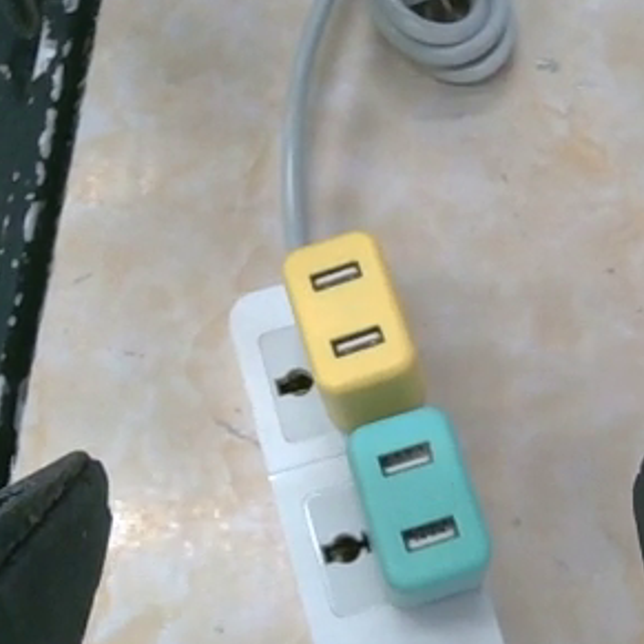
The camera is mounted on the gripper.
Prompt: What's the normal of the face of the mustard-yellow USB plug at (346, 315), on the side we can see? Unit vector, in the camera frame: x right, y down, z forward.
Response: [-0.11, -0.34, -0.93]

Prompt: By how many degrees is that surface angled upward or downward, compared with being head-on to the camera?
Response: 20° upward

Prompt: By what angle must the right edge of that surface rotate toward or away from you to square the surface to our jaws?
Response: turn it 2° away from me

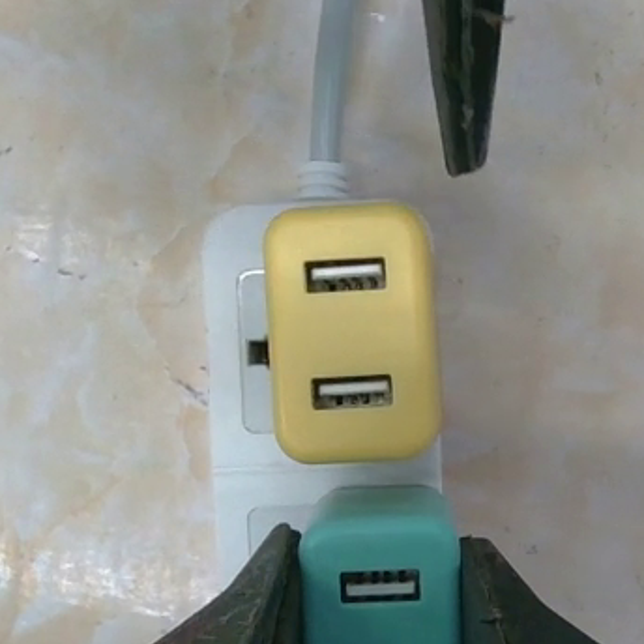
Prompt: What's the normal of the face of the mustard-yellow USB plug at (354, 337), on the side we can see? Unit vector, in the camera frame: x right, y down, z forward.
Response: [-0.11, -0.08, -0.99]

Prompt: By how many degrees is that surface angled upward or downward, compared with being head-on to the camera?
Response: 4° upward

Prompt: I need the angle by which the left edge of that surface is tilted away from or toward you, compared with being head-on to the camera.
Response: 4° away from me

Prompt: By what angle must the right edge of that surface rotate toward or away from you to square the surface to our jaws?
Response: 0°

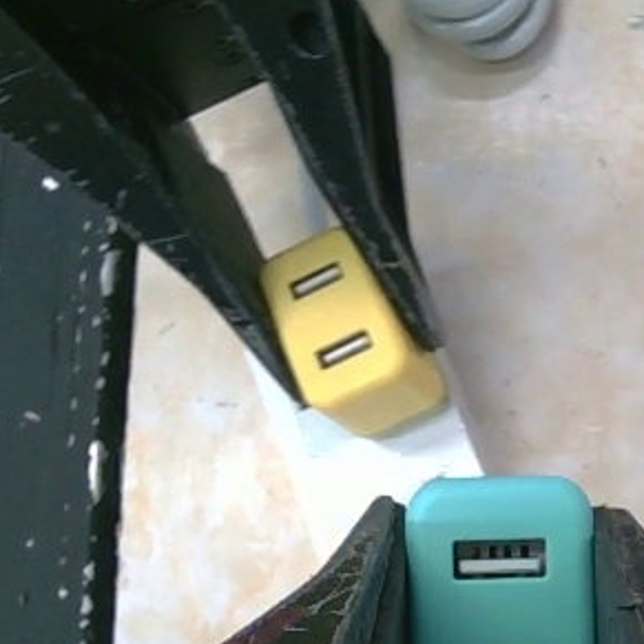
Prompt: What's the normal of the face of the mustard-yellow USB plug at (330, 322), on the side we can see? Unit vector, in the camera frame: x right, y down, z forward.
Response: [-0.33, -0.30, -0.89]

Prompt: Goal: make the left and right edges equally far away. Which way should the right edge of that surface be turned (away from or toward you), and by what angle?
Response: turn it 20° away from me

